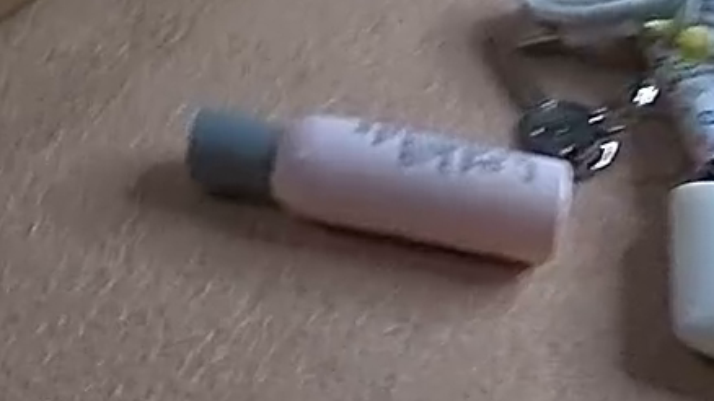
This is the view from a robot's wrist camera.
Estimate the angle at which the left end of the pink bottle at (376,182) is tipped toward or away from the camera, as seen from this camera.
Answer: Away by 6°
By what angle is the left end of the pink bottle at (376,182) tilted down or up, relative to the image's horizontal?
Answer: Up by 11°
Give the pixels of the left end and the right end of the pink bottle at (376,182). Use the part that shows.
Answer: (184,149) and (568,220)
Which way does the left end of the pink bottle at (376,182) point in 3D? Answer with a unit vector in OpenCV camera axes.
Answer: [-0.98, -0.18, 0.12]
